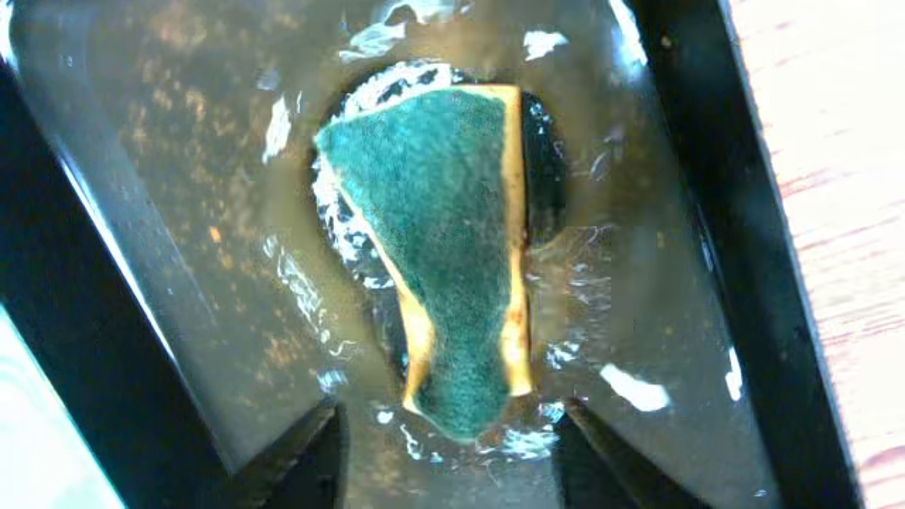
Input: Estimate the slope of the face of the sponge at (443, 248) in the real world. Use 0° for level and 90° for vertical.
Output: 6°
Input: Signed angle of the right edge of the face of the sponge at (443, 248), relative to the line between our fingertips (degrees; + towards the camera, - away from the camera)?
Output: 1
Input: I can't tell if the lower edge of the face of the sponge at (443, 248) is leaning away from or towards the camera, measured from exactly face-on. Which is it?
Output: away from the camera
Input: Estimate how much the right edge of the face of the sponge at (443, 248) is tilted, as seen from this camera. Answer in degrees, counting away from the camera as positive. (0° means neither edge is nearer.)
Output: -2
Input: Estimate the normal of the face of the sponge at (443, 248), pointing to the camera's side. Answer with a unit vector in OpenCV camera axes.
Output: x=-0.01, y=0.22, z=-0.97
